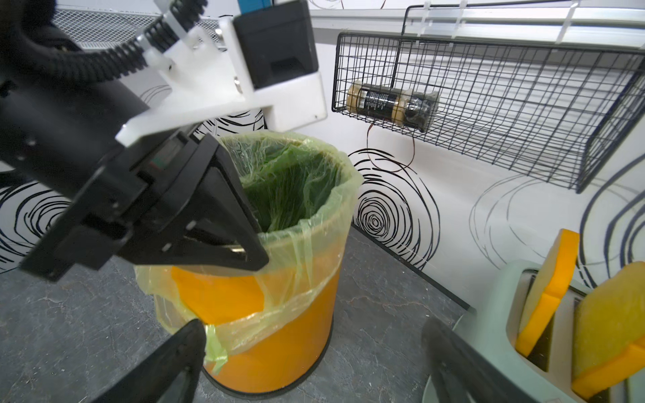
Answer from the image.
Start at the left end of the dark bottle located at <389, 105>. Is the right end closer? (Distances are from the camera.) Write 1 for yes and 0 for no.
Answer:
1
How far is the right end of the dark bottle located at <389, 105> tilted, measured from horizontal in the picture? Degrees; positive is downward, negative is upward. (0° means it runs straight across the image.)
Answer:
14
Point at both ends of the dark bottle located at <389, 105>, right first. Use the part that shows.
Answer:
<434, 116> and <346, 95>
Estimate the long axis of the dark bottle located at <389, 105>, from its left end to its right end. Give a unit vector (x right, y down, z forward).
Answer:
[0.79, 0.40, -0.45]
